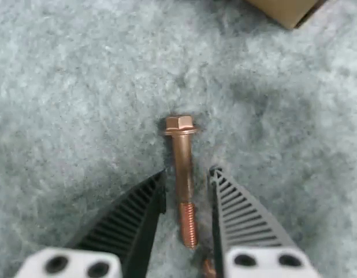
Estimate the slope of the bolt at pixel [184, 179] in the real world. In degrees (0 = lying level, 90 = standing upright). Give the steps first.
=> Ends: upper [179, 115]; lower [189, 249]
Axis, lower to upper (right, down, forward): (-0.07, -0.99, -0.14)
Up: (-0.10, 0.03, -0.99)
Result: 7°.
